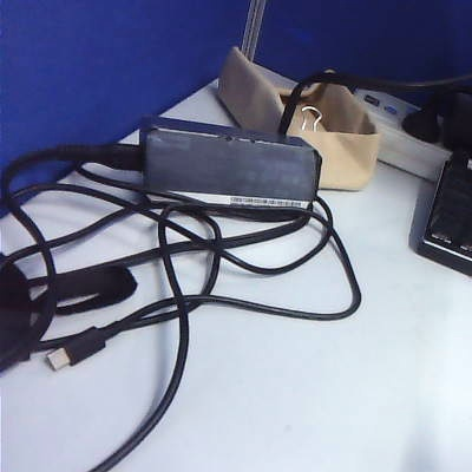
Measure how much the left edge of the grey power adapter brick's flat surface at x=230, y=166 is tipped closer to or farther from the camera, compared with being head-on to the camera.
Closer by 10 degrees
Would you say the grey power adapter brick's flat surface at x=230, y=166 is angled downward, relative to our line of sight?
Yes
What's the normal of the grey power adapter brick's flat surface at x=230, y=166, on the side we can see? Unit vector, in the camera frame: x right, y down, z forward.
(0.17, 0.44, -0.88)
